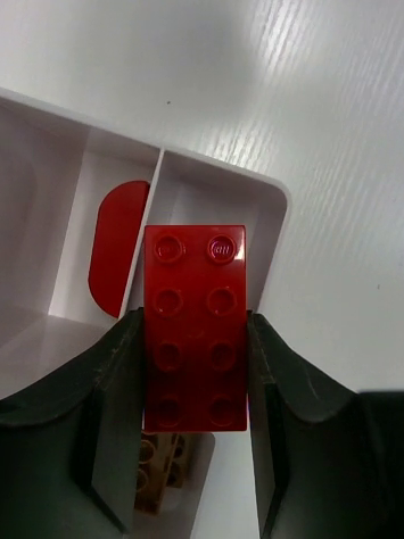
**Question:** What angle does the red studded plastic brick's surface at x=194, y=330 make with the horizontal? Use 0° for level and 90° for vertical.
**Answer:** 11 degrees

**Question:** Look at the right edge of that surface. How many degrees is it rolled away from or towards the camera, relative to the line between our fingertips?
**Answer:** Away by 2 degrees

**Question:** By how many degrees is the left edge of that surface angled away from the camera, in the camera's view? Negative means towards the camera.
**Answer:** 1

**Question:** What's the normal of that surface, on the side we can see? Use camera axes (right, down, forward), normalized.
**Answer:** x=-0.01, y=-0.07, z=-1.00

